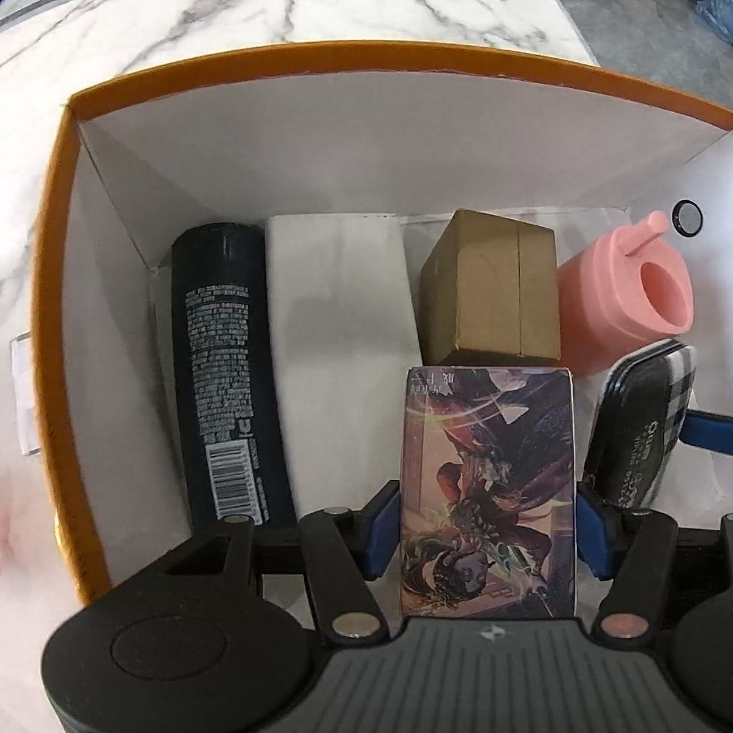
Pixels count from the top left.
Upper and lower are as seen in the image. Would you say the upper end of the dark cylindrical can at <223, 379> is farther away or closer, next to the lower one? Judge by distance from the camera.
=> farther away
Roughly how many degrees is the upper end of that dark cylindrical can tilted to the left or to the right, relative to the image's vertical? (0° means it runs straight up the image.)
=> 7° to the left
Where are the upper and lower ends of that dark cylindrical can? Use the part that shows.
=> <216, 223> and <251, 533>
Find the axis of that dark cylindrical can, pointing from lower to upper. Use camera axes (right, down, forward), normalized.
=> [-0.19, -0.96, 0.23]
